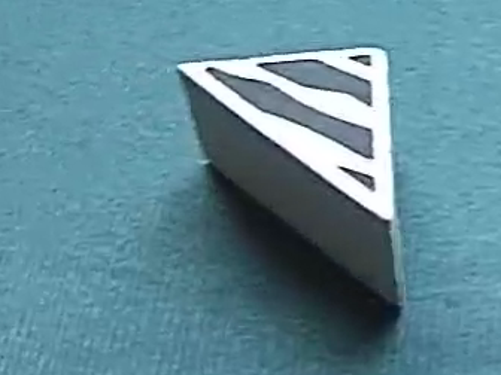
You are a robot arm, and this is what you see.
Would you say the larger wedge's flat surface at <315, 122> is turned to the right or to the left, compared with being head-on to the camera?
left
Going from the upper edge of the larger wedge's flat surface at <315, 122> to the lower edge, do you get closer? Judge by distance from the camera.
yes
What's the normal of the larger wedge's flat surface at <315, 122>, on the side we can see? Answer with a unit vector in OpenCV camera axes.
(-0.19, -0.61, -0.77)
